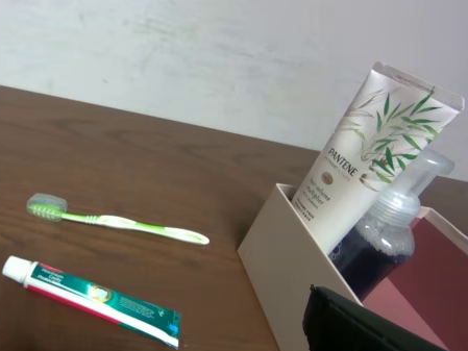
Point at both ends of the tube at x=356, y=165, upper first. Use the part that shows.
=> x=421, y=76 and x=302, y=239
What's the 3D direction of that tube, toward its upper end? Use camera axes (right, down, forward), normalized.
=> x=0.43, y=-0.83, z=-0.36
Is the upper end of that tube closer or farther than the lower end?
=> Closer
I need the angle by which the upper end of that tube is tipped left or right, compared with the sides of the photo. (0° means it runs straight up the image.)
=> 36° right
